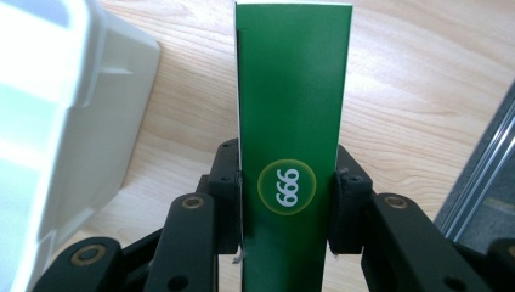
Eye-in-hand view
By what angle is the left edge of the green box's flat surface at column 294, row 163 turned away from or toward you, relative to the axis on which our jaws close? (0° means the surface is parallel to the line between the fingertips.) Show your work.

Normal (right, down, forward): (-0.01, 0.27, -0.96)
Line between the fingertips: (1.00, 0.01, 0.01)
Result: Away from me by 1°.

